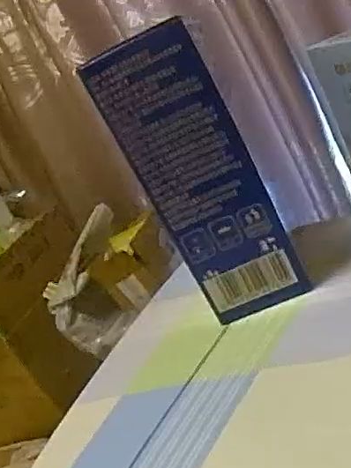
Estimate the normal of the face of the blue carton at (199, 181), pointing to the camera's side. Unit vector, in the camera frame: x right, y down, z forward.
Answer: x=-0.07, y=0.33, z=-0.94
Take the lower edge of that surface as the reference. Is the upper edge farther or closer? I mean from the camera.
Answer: Closer
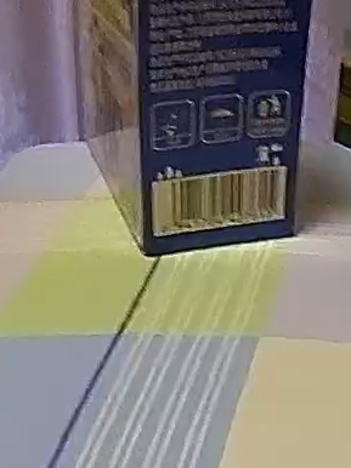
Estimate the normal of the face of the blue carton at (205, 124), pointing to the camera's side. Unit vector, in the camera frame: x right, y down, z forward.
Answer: x=0.23, y=0.42, z=-0.88
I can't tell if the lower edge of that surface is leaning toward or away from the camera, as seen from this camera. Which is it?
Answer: Away
